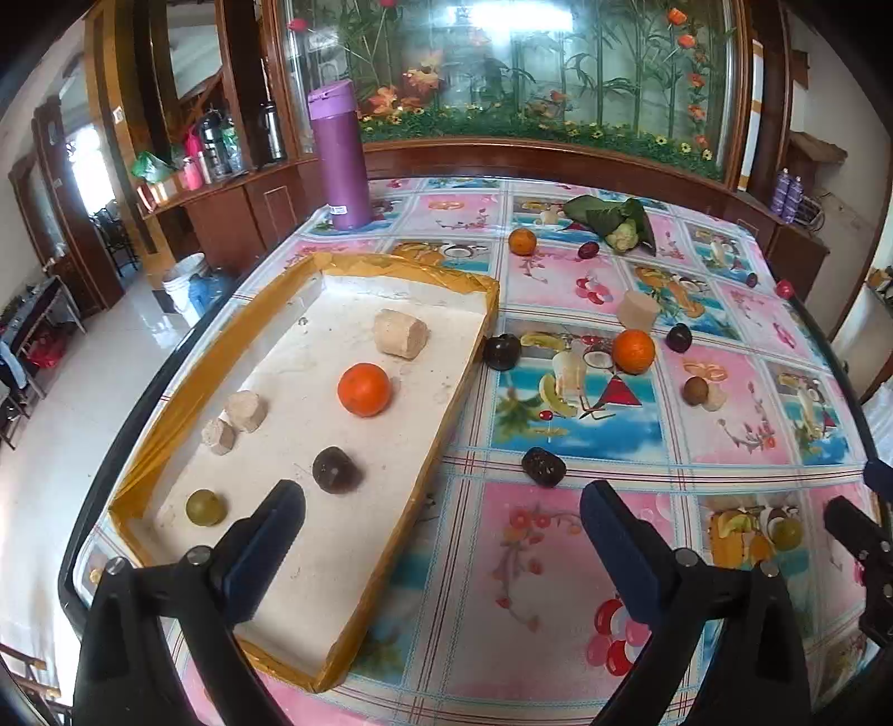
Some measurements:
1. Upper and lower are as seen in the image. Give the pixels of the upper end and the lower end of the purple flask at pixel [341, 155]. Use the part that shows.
[328, 83] and [355, 228]
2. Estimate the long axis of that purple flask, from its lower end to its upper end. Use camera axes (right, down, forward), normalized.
[-0.05, -0.70, -0.71]
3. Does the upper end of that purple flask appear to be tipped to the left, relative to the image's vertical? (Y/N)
Y
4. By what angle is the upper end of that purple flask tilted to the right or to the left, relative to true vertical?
1° to the left
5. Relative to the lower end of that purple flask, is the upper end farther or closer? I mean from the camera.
closer
